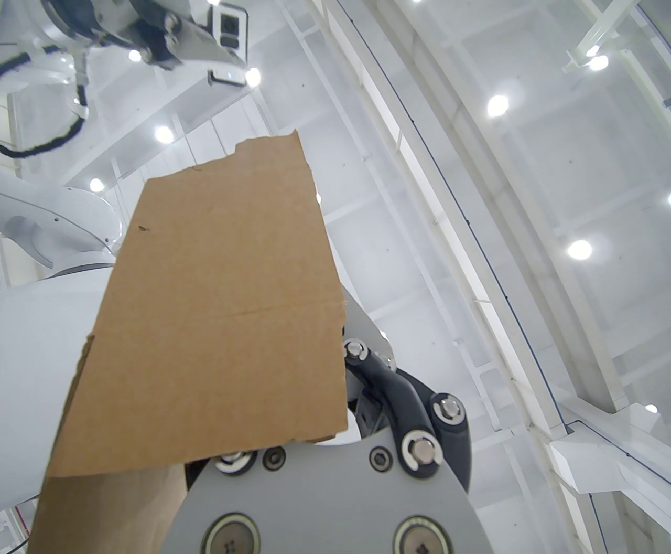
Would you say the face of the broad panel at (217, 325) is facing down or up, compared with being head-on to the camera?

up

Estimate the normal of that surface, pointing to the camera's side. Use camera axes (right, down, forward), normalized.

x=0.06, y=-0.53, z=-0.85

